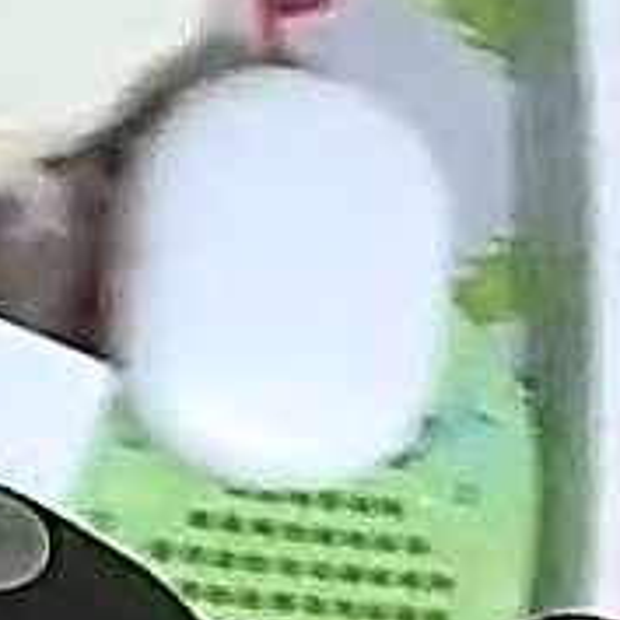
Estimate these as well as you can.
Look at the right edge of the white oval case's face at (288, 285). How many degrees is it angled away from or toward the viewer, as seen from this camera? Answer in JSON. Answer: {"direction": "away", "degrees": 25}
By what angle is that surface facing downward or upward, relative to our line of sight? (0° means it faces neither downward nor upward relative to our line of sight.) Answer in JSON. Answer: {"direction": "up", "degrees": 11}
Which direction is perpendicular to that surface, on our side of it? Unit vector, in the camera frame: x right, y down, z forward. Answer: [0.42, -0.17, -0.89]
